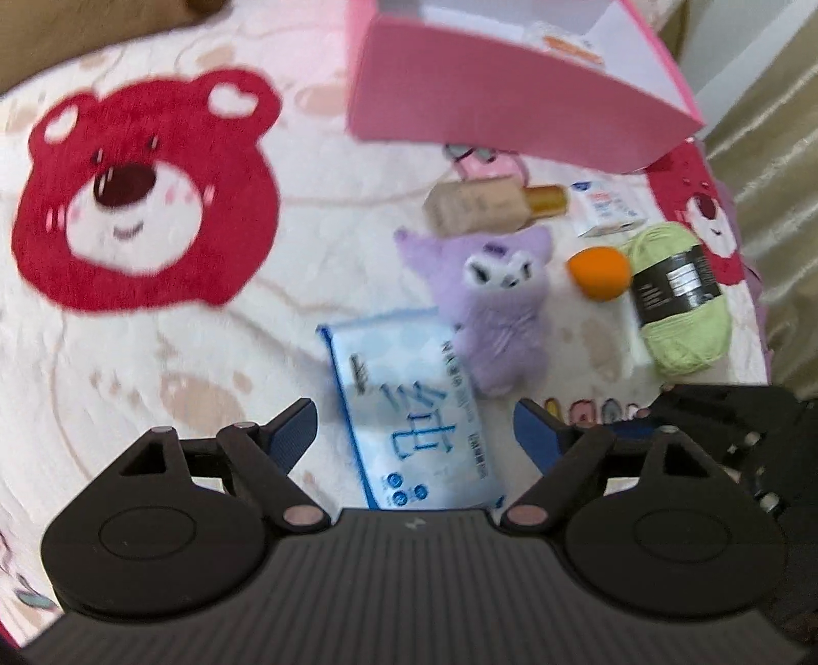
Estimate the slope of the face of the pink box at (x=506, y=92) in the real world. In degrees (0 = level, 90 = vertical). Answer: 85°.
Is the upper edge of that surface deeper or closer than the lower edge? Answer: Closer.
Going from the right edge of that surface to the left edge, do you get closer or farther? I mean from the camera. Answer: Closer.
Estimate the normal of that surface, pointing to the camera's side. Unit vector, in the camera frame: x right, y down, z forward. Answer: x=0.09, y=0.99, z=-0.10
